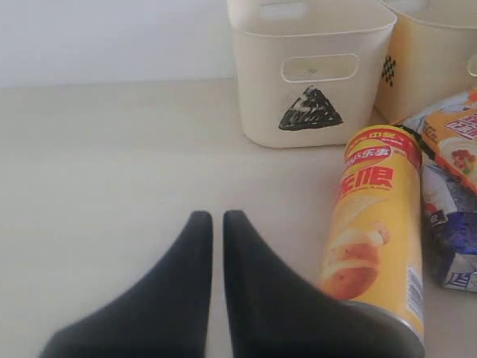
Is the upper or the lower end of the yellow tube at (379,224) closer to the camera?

the lower end

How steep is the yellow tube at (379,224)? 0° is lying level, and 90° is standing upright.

3 degrees

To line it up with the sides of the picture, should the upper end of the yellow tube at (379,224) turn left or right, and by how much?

turn it left by 6 degrees

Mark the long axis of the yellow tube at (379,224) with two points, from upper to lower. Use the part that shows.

(389,125) and (368,329)

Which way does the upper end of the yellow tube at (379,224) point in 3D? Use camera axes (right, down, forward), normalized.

[0.34, -0.61, 0.71]

